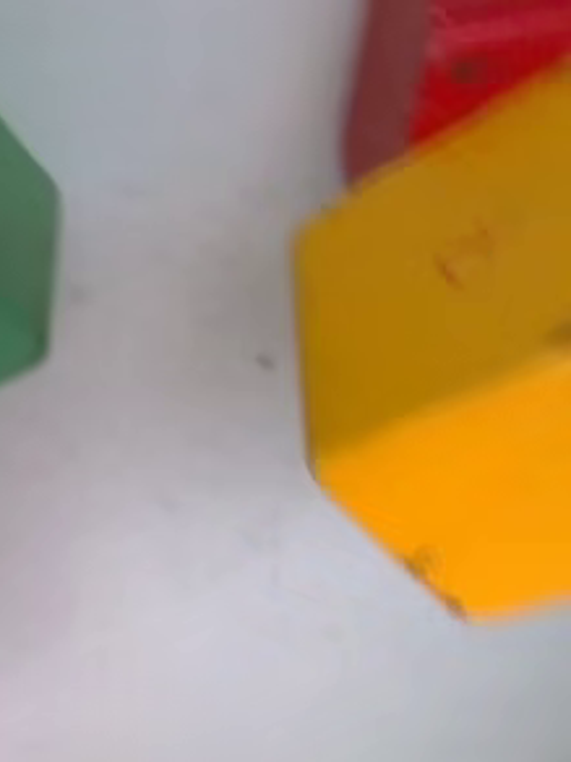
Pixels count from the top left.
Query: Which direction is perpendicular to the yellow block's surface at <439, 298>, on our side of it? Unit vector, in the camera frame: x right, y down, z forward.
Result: (-0.53, -0.54, -0.65)
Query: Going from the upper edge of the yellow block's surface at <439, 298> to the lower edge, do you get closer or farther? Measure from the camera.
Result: Closer
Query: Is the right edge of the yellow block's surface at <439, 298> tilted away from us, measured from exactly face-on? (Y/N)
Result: N
